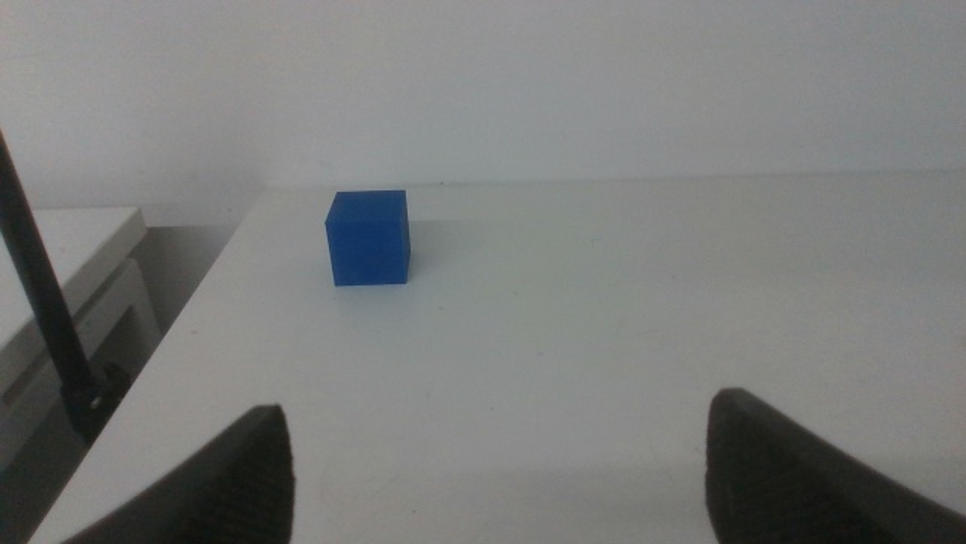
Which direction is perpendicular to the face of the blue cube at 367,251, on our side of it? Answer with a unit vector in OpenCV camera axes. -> x=0.05, y=0.57, z=-0.82
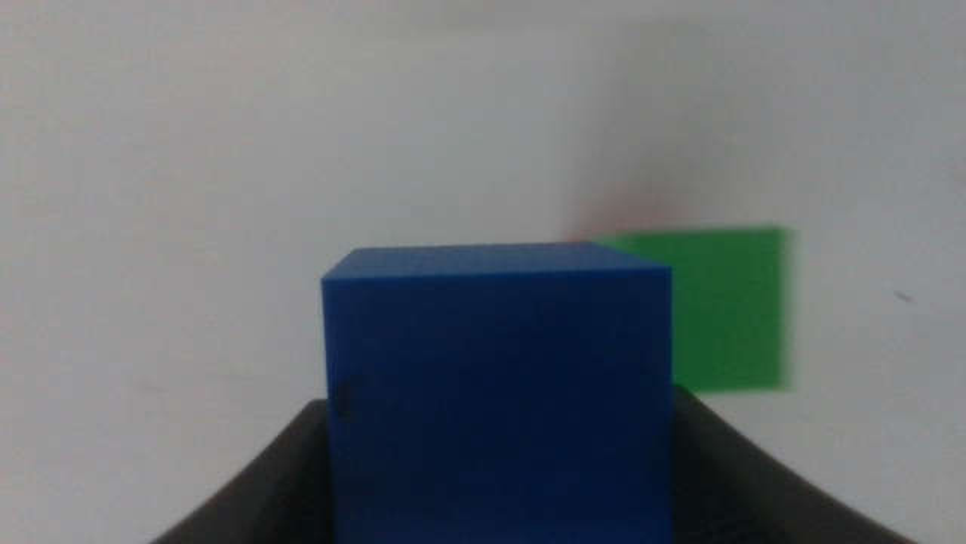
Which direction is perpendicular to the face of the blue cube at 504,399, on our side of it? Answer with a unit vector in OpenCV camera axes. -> x=0.06, y=-0.01, z=-1.00
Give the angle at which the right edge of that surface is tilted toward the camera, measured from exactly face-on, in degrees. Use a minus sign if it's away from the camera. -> -5
